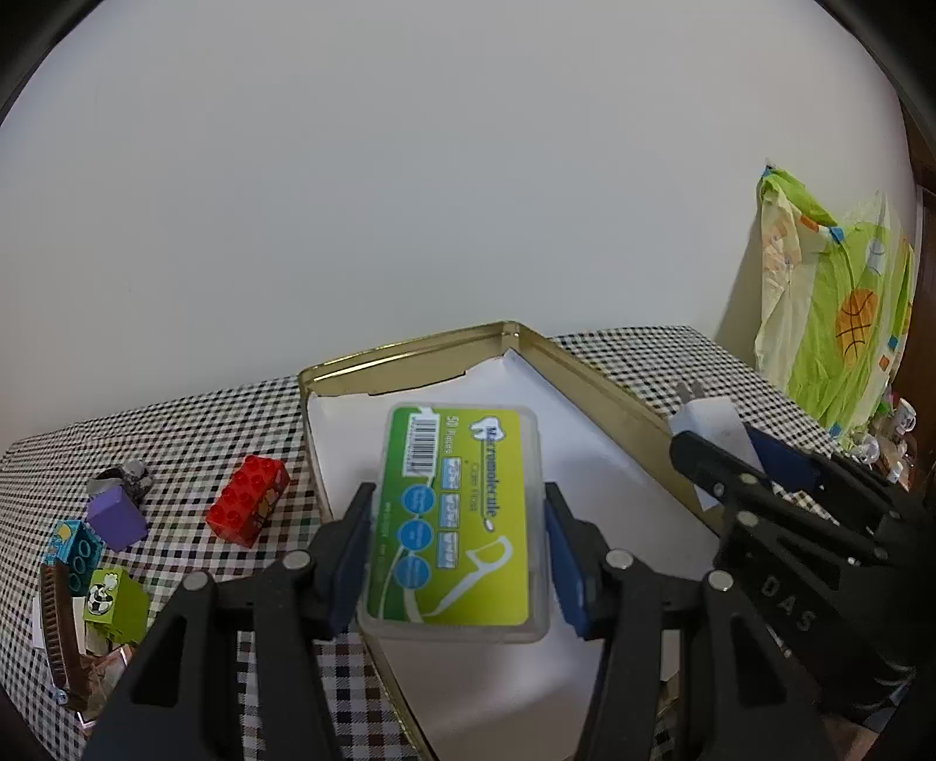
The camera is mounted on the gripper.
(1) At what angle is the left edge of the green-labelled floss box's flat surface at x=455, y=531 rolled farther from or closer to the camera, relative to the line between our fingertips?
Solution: Farther by 2 deg
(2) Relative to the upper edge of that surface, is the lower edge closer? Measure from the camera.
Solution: Yes
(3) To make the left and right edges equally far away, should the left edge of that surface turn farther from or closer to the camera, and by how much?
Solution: Turn it closer to the camera by 2 deg
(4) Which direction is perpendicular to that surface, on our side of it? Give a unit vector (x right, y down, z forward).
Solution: x=-0.01, y=-0.64, z=-0.77
